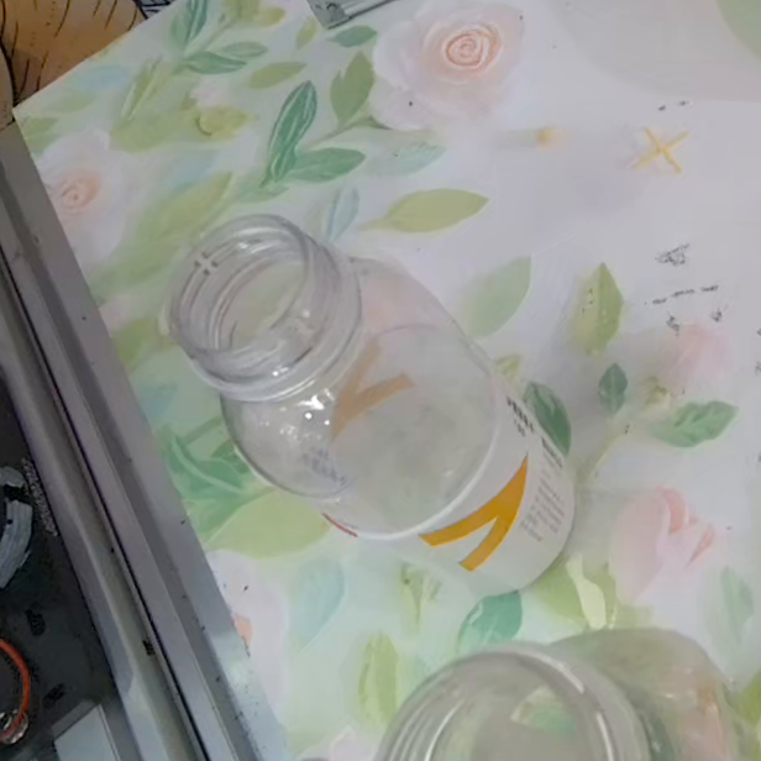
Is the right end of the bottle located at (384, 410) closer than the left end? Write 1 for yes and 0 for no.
0
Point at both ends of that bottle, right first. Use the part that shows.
(551, 562) and (200, 242)
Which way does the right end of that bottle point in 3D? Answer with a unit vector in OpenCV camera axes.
x=0.57, y=0.53, z=0.63
